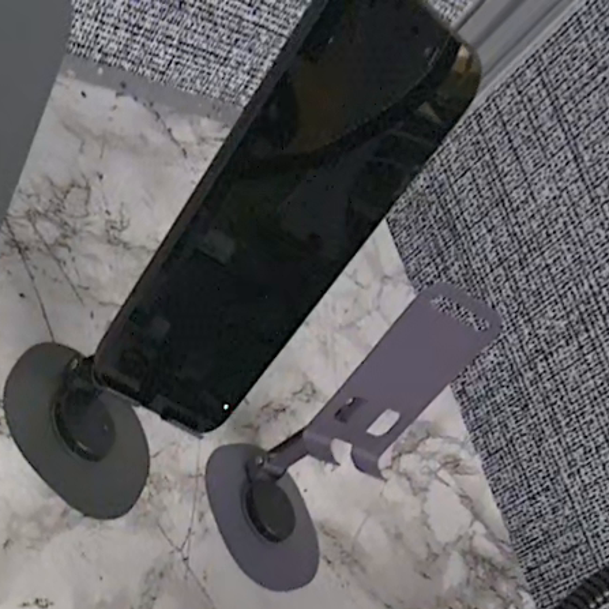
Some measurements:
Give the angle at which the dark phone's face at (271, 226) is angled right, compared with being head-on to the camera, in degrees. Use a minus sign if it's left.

23

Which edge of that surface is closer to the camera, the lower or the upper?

Upper.

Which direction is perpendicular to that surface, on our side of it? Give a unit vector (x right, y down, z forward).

(0.36, 0.53, -0.77)

